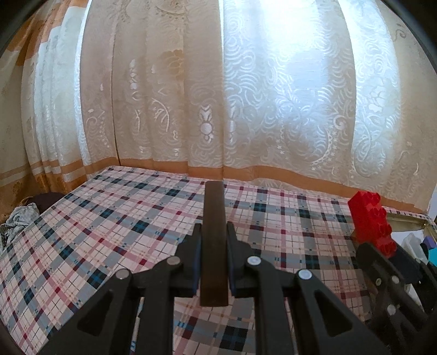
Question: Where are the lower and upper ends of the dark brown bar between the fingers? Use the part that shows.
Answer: (214, 306) and (214, 181)

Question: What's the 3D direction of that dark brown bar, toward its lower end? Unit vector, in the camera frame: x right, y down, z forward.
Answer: [0.02, 0.69, -0.73]

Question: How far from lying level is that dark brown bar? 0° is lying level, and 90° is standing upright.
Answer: 17 deg.

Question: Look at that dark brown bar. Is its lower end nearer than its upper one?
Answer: Yes.

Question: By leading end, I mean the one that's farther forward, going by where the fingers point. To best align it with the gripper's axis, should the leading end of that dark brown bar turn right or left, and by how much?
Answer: Turn it 1 deg left.

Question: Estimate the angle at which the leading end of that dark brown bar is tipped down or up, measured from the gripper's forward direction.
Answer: 31 deg up.

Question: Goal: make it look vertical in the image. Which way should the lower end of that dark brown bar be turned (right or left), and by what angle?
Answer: 0 deg.

